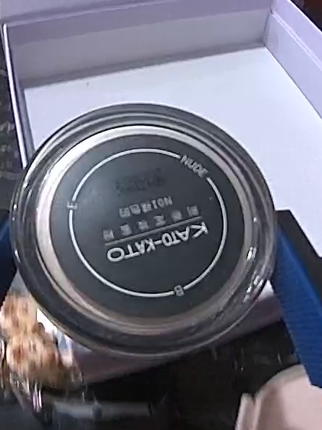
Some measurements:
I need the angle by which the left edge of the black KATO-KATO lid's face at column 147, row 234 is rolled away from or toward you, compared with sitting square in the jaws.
toward by 6°
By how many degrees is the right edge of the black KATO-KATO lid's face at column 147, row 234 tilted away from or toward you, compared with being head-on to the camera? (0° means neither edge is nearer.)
away by 7°
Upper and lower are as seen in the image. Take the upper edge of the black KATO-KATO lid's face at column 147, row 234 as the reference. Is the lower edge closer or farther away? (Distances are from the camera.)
closer
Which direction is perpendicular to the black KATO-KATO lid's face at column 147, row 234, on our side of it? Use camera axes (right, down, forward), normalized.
(0.15, -0.32, -0.94)
